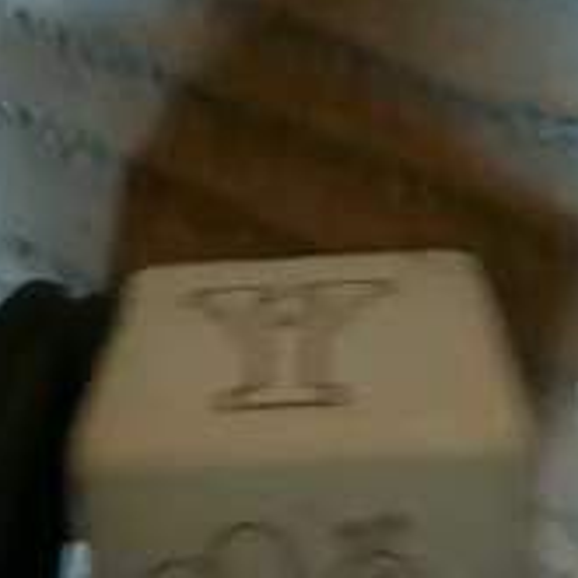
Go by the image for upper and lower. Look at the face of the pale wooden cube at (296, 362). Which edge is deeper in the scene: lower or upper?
the upper edge
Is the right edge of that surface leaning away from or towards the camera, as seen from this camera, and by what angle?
3 degrees towards the camera
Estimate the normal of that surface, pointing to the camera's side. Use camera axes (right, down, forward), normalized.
[-0.03, -0.87, -0.49]
